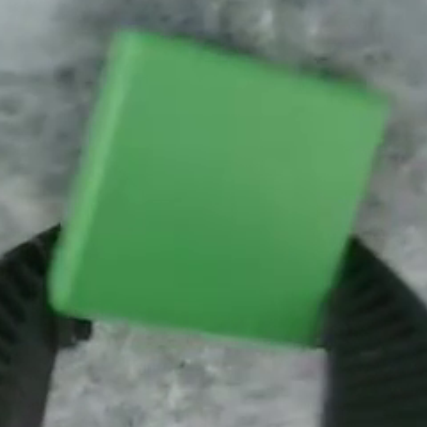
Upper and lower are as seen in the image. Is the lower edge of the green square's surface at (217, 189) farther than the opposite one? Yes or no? Yes
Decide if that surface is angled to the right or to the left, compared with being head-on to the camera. Right
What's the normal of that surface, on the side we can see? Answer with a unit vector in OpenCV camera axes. x=0.25, y=0.52, z=-0.81
